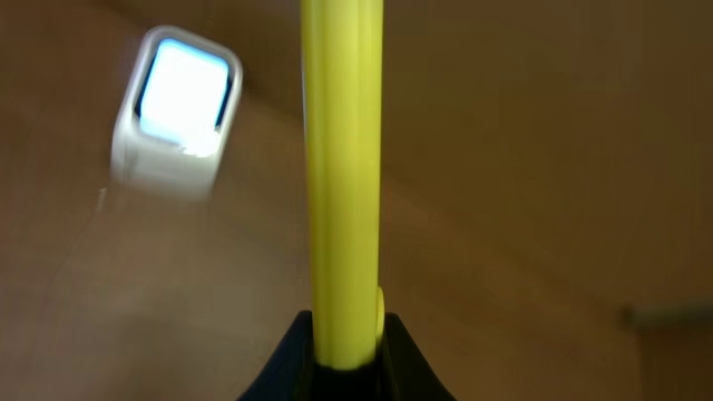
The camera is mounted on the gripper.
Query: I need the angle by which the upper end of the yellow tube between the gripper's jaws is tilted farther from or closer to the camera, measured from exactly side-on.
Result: Closer by 16 deg
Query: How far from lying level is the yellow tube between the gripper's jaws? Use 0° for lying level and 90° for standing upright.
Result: 33 deg
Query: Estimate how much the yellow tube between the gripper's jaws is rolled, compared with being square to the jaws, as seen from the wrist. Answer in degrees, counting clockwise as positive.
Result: 0
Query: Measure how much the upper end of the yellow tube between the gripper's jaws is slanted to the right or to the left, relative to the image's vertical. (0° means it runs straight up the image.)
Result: 0 deg
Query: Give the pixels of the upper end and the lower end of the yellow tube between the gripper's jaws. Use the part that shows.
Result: (344, 0) and (344, 369)
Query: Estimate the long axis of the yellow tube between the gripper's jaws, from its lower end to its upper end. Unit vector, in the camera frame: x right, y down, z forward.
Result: [0.01, -0.97, -0.25]
